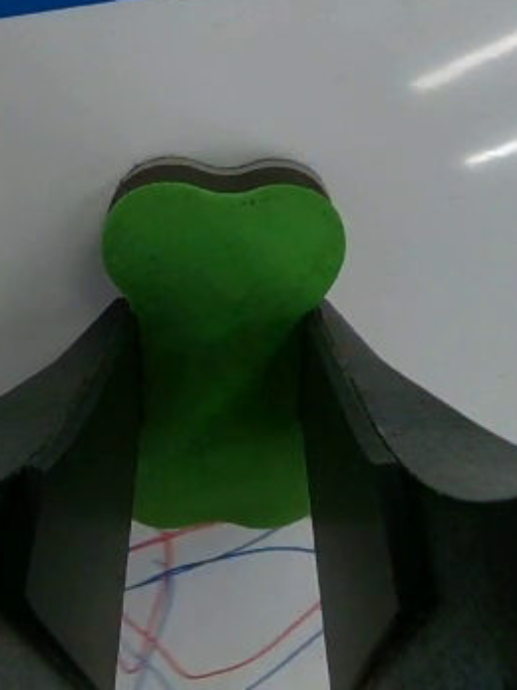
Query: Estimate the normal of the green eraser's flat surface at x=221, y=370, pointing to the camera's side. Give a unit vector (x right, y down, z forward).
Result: [0.08, 0.54, -0.84]
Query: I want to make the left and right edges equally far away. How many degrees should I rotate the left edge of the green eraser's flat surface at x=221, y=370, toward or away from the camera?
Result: Turn it away from the camera by 3 degrees
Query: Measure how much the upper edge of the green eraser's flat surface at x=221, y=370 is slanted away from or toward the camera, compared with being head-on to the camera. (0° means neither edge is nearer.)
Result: Toward by 35 degrees
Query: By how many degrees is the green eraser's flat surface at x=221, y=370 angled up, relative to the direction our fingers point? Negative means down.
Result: 26
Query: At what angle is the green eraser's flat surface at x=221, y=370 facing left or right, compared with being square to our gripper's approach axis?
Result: Right by 3 degrees
